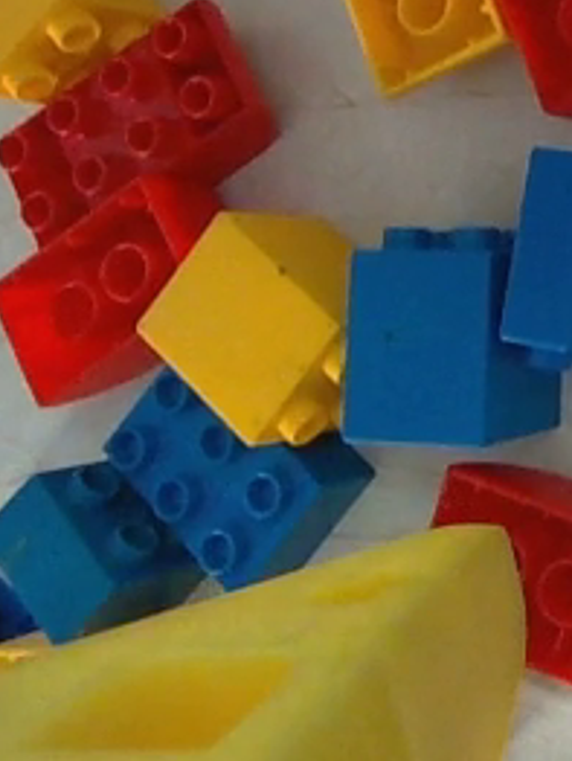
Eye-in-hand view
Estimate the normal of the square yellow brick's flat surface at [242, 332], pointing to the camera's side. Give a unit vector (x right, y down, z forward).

(-0.62, 0.07, -0.78)

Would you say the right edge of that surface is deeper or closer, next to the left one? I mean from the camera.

Closer.

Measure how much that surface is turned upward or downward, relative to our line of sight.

2 degrees down.

